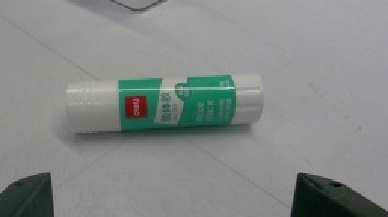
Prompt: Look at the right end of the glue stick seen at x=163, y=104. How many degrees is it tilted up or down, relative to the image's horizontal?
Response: 2 degrees up

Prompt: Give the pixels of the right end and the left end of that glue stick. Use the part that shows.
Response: x=263, y=100 and x=67, y=108

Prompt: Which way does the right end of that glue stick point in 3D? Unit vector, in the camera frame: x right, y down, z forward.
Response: [0.99, -0.02, 0.17]

